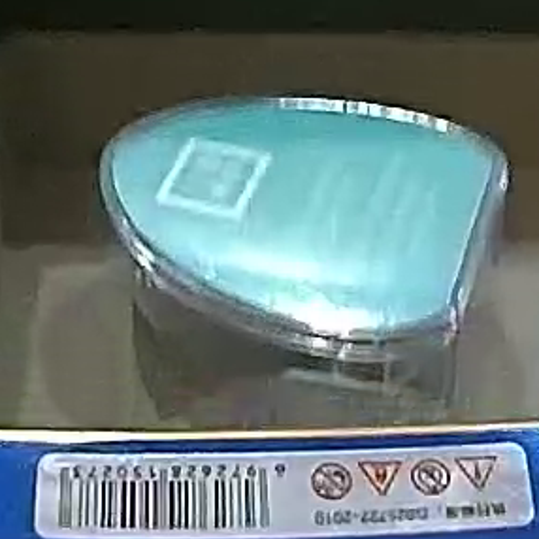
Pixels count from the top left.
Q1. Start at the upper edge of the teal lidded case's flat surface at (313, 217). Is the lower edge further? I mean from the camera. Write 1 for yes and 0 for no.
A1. 0

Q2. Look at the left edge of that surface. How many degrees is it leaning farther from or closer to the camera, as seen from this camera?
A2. farther by 1 degree

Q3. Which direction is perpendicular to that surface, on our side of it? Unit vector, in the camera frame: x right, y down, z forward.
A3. x=-0.04, y=-0.62, z=-0.78

